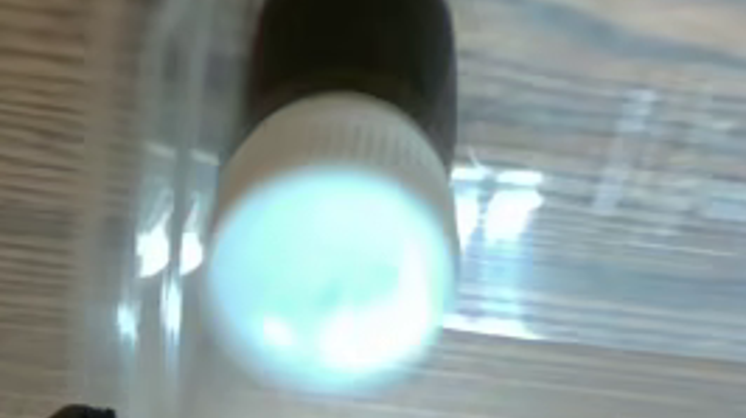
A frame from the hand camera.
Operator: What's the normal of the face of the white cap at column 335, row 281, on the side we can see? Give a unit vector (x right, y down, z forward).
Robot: (0.00, 0.45, -0.89)
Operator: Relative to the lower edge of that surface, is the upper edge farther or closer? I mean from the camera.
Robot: Closer
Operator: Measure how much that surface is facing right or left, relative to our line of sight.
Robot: Left by 2 degrees
